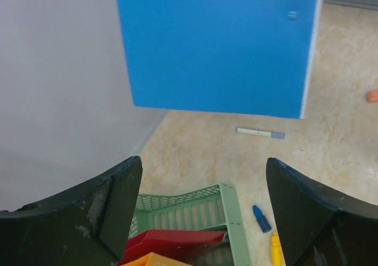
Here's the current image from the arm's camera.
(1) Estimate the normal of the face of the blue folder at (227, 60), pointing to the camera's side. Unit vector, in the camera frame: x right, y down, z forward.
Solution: x=-0.29, y=0.44, z=-0.85
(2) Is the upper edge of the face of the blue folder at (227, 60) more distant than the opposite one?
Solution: no
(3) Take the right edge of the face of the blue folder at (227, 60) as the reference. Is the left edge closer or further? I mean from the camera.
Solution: further
